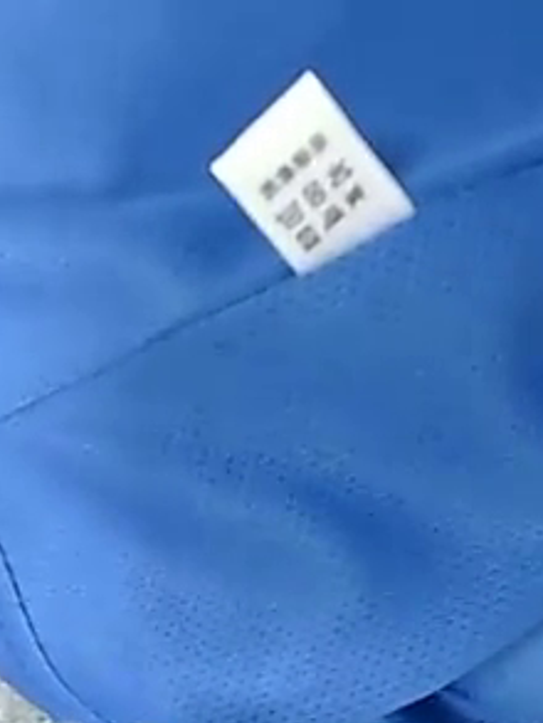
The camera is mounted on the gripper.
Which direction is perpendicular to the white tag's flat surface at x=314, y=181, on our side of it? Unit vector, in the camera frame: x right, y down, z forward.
[0.07, 0.12, -0.99]
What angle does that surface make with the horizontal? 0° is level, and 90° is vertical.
1 deg
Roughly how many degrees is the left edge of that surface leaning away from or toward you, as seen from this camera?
6 deg toward
